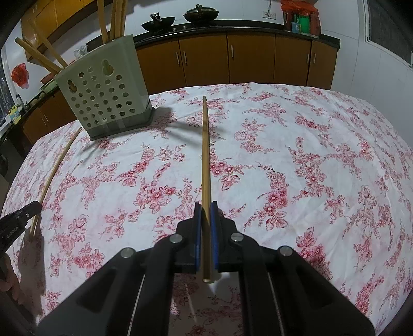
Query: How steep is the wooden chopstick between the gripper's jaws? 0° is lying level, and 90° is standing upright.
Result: 3 degrees.
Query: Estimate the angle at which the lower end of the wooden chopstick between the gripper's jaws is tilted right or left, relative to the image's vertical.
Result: 0 degrees.
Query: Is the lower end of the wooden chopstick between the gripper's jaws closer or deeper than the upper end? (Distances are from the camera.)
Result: Closer.
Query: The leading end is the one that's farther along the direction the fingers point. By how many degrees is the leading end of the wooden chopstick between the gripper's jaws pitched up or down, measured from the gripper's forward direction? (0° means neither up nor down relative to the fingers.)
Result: Up by 32 degrees.
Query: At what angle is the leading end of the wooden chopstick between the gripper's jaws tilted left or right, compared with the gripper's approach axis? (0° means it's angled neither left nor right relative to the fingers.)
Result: 0 degrees.
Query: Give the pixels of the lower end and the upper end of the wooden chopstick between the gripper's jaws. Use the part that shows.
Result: column 206, row 282 and column 205, row 96
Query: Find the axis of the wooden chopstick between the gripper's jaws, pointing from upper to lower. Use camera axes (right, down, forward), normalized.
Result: [0.01, 0.73, -0.68]
